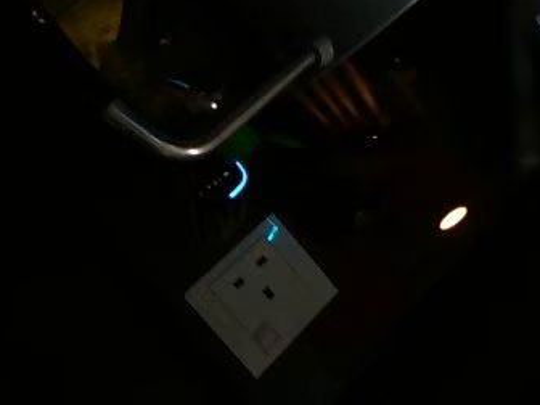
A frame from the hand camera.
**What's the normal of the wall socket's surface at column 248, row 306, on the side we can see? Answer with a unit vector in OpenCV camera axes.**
[0.23, 0.03, -0.97]

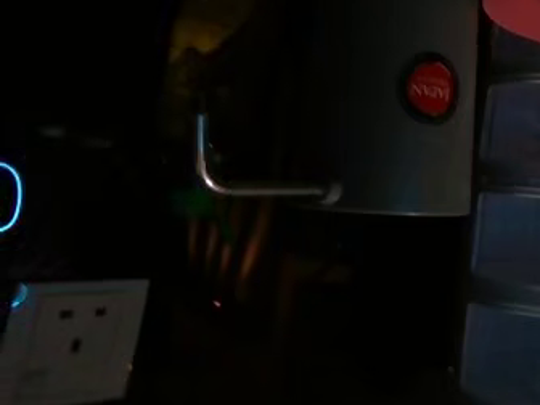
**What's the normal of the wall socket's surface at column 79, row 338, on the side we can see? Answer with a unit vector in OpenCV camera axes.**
[0.39, 0.10, -0.91]

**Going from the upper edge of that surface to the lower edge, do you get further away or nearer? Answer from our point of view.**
further away

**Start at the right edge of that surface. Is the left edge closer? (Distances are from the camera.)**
yes

